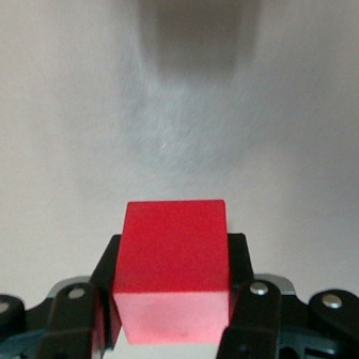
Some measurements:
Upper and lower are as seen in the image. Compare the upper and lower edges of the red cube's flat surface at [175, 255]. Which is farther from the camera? the upper edge
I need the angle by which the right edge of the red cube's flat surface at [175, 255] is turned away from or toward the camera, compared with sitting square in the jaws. toward the camera by 1 degree
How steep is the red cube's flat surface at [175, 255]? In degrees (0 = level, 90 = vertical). 89 degrees
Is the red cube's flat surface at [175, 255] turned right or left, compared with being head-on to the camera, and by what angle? left by 5 degrees
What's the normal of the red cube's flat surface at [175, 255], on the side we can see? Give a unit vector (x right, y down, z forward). x=-0.07, y=-0.69, z=-0.72
